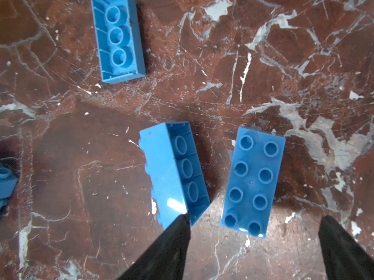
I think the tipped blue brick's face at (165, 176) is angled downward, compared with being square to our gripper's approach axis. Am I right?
no
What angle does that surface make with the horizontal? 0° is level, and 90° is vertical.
1°
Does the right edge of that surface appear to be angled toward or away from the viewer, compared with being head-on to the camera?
toward the viewer
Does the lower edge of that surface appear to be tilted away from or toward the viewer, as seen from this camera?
away from the viewer
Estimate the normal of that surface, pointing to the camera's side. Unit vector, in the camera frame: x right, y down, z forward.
[-0.47, 0.09, -0.88]
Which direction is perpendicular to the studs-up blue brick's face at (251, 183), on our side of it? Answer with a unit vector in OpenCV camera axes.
[-0.48, 0.05, -0.87]
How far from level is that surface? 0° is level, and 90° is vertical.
3°
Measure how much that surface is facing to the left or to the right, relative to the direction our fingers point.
to the left by 11°
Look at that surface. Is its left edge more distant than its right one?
yes
